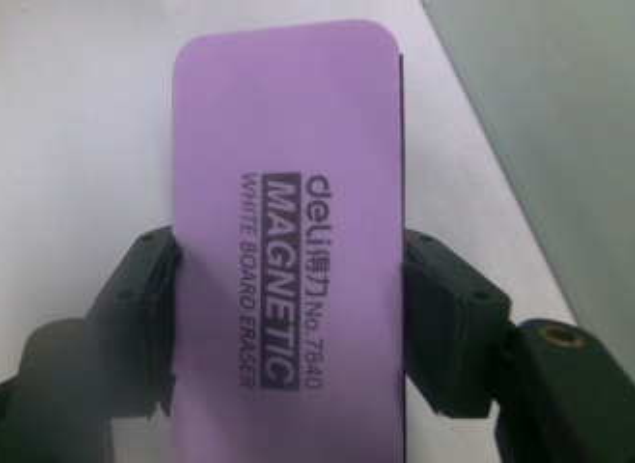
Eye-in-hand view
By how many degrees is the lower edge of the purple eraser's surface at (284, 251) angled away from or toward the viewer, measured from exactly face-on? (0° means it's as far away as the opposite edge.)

1° toward

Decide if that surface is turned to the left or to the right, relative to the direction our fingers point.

Left

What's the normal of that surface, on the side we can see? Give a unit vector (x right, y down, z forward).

[-0.07, -0.06, -1.00]

